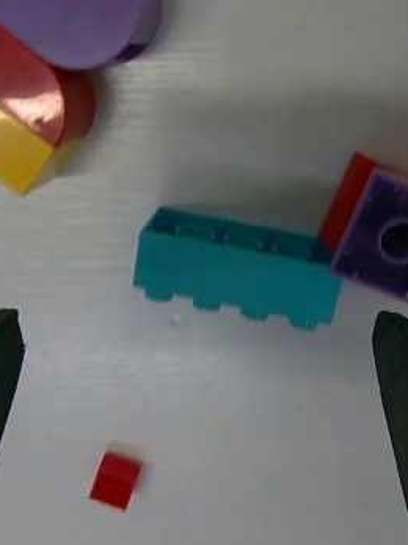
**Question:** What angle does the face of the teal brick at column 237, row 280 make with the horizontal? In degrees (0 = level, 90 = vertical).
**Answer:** 2 degrees

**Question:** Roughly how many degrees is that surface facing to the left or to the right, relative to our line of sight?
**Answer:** 5 degrees left

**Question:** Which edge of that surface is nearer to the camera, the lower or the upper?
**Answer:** upper

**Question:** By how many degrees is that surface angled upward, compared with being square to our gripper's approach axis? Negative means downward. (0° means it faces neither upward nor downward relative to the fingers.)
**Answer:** 33

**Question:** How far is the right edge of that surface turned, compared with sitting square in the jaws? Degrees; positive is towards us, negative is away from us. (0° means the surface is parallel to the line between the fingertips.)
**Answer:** 5

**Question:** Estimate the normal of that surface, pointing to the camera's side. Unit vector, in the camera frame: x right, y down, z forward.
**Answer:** x=-0.13, y=0.32, z=-0.94

